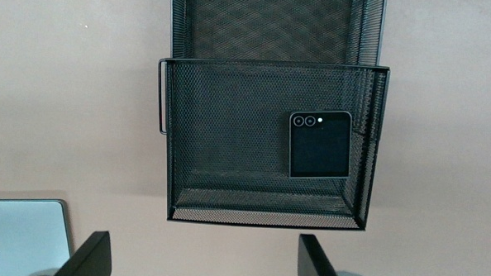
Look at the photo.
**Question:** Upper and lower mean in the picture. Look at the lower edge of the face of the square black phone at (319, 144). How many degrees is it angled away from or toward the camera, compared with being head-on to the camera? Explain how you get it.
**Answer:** Normal (right, down, forward): x=-0.01, y=0.23, z=-0.97
Result: 15 deg away

